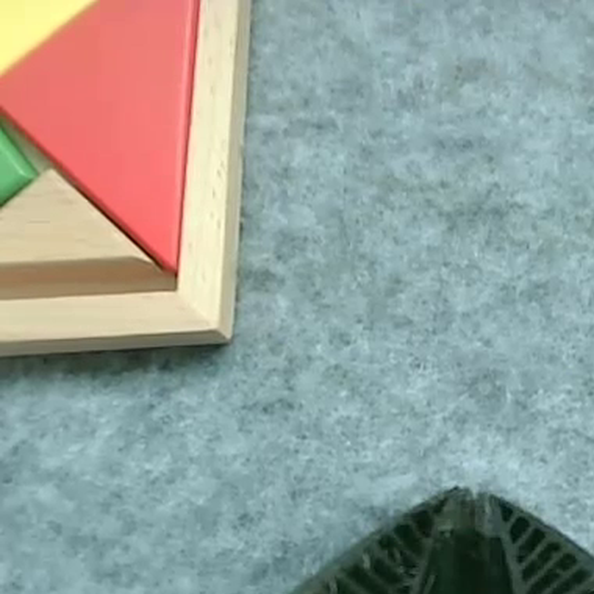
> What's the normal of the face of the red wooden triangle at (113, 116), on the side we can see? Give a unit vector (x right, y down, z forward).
[-0.24, -0.37, -0.90]
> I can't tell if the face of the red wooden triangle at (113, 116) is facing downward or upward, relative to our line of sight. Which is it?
up
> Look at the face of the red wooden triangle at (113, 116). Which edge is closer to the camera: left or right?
right
